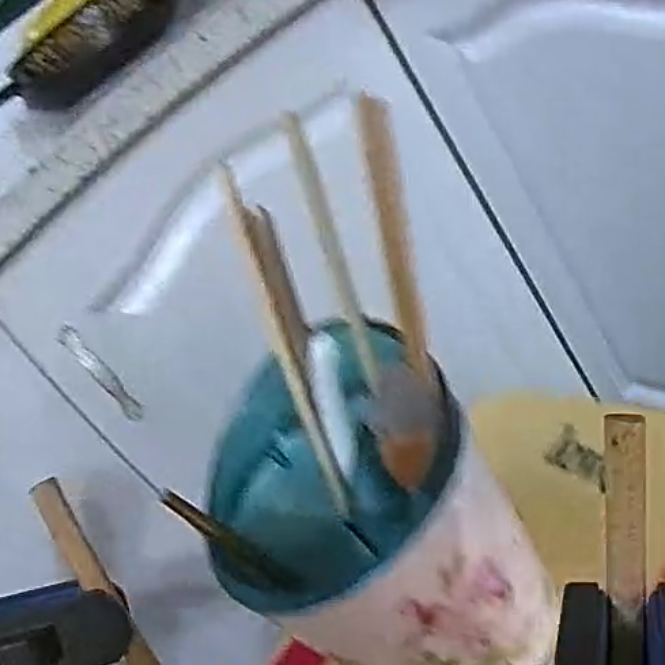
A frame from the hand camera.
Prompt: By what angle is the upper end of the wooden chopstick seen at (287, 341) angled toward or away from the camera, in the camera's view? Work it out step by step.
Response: Ends: upper (237, 160); lower (346, 519)
Axis, lower to upper (right, down, forward): [-0.29, -0.95, -0.11]
Result: 6° toward the camera

